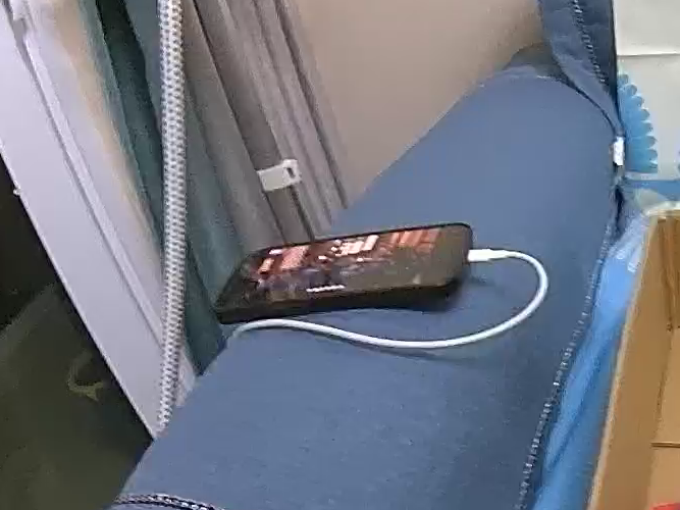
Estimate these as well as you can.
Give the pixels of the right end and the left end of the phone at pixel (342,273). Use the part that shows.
(474,258) and (213,292)
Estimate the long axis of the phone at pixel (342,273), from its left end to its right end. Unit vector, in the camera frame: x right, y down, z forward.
x=0.93, y=-0.10, z=-0.35
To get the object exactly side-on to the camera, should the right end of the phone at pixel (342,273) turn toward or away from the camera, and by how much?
Turn it 21° away from the camera
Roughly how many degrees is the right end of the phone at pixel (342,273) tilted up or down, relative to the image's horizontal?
7° up
